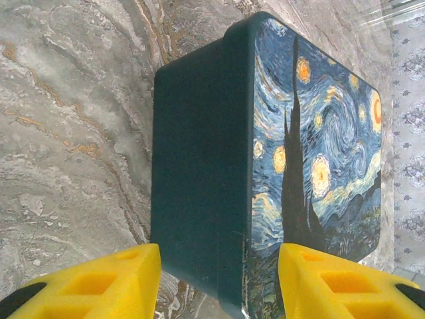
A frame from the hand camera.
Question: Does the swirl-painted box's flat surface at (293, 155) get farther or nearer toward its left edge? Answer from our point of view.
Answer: nearer

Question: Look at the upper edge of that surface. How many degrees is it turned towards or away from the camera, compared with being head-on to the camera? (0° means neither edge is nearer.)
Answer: towards by 1 degree

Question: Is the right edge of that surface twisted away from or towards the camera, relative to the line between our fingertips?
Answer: away

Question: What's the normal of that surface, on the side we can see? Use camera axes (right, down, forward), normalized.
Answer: [0.67, 0.02, -0.74]

